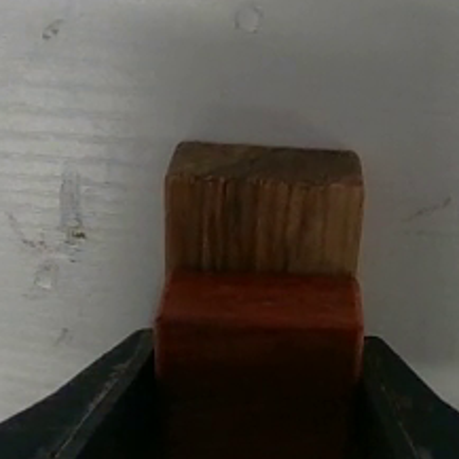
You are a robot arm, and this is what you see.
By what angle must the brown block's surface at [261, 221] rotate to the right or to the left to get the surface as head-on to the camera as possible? Turn it to the right by 3°
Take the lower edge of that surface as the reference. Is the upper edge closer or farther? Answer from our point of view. Closer
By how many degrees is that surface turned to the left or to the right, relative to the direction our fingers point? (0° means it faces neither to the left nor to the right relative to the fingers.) To the left by 1°
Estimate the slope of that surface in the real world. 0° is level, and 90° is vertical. 2°
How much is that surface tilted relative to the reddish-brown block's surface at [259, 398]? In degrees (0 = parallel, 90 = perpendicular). 2°
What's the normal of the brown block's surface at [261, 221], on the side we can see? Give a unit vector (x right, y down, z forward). x=-0.08, y=0.40, z=-0.91
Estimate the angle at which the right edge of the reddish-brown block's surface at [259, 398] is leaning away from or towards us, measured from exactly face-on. Towards us by 4°
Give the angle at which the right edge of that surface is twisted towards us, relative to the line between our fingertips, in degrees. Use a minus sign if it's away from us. 1
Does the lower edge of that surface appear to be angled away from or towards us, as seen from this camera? Away from us
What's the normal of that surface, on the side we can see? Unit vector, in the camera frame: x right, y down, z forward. x=-0.09, y=0.43, z=-0.90
